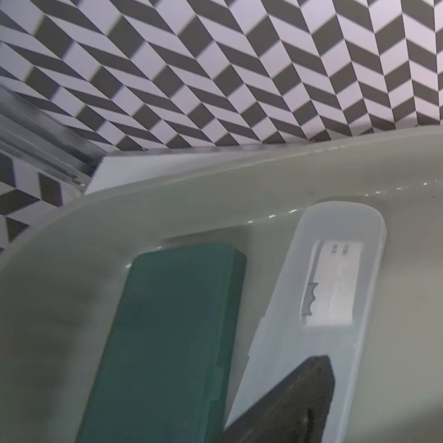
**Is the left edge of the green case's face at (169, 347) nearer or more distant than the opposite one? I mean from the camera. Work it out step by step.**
Normal (right, down, forward): [-0.53, -0.39, -0.76]
Result: More distant.

